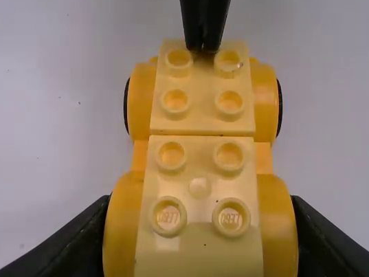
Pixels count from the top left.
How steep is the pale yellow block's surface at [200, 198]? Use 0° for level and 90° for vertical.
2 deg

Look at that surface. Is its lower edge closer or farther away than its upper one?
Closer

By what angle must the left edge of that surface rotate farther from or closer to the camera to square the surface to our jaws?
Turn it closer to the camera by 1 deg

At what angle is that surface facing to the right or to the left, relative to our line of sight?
0 deg

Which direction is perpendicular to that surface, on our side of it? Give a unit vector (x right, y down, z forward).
(-0.06, -0.36, -0.93)

